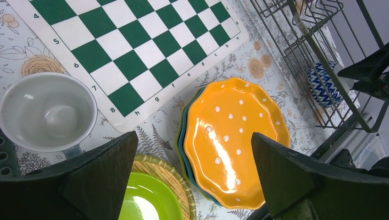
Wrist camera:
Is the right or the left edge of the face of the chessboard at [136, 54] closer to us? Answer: left
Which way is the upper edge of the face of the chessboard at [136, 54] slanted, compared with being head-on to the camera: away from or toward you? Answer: away
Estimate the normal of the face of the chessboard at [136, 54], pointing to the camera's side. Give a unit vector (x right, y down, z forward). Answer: [0.46, -0.18, -0.87]
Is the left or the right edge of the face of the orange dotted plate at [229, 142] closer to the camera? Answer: left
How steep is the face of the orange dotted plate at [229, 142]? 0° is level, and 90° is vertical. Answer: 2 deg
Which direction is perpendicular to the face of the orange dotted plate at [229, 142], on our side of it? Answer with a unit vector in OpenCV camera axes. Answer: [0.45, -0.21, -0.87]
